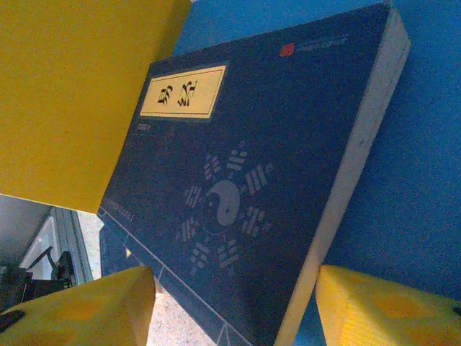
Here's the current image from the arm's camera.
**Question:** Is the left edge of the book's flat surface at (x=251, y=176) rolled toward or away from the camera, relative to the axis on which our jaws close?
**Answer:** away from the camera

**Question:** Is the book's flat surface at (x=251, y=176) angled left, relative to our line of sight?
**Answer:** yes

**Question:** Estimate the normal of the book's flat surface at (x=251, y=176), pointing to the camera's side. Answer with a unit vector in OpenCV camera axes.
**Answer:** [-0.72, -0.26, -0.64]

